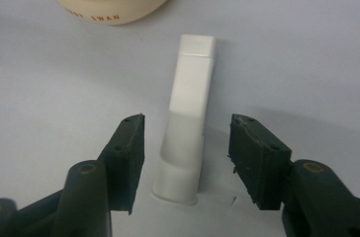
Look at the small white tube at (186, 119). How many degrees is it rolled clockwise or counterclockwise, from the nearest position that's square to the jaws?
Clockwise by 7°.

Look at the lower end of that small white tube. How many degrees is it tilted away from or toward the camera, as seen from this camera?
Toward by 1°.

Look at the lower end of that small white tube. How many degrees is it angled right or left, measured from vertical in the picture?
Left by 7°.

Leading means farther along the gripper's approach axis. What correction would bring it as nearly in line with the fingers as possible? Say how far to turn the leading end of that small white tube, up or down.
Turn it down by 72°.

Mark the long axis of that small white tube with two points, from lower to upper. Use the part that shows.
(175, 202) and (197, 35)

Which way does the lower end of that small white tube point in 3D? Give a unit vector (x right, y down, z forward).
[-0.13, 0.99, -0.01]

